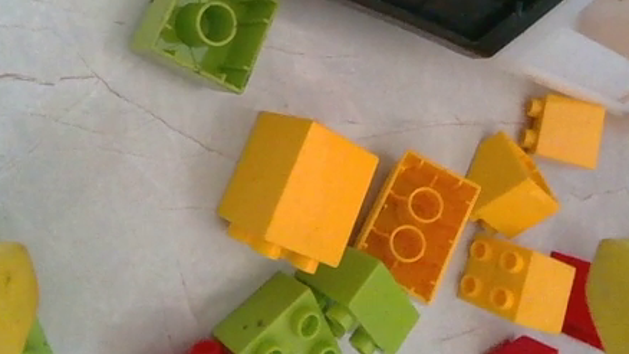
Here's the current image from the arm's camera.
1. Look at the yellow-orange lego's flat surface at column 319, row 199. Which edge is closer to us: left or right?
Left
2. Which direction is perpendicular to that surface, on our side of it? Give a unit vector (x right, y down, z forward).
(0.52, 0.17, -0.84)
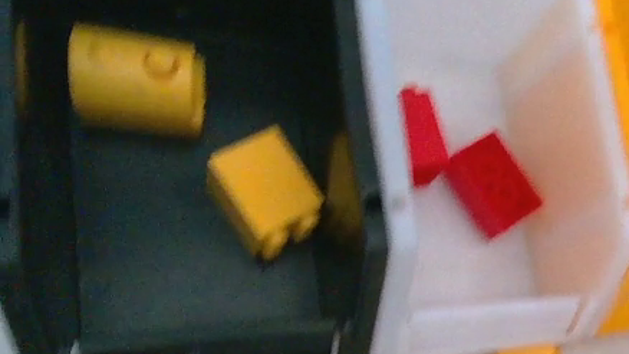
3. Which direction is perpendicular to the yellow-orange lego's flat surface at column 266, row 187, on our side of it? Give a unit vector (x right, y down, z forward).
(0.18, -0.37, -0.91)
